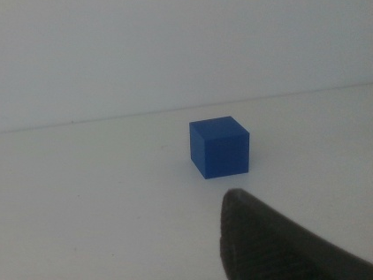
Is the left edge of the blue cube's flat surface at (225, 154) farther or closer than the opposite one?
Closer.
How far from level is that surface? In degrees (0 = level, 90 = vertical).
87 degrees.
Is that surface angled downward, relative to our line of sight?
Yes.
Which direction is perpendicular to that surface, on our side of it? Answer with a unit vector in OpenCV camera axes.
(0.30, 0.47, -0.83)
